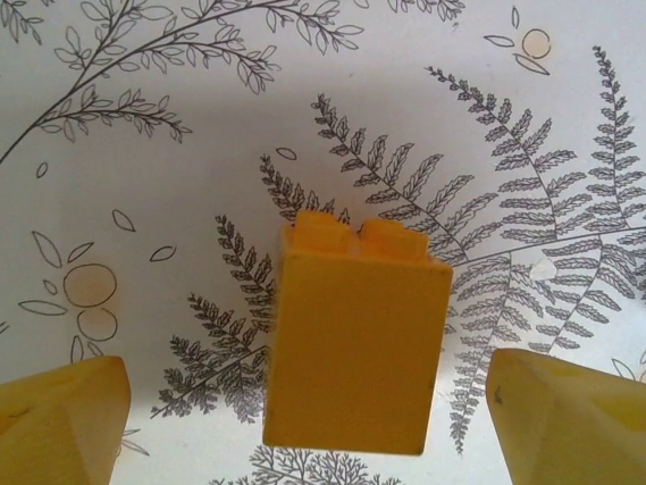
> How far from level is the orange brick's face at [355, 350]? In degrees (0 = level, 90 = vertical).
3°
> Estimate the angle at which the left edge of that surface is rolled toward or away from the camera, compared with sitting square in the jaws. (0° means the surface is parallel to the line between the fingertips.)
4° toward
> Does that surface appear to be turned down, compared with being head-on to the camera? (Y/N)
Y
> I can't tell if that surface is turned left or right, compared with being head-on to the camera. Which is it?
right
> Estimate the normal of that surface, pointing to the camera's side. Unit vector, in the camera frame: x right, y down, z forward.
x=0.12, y=0.23, z=-0.96
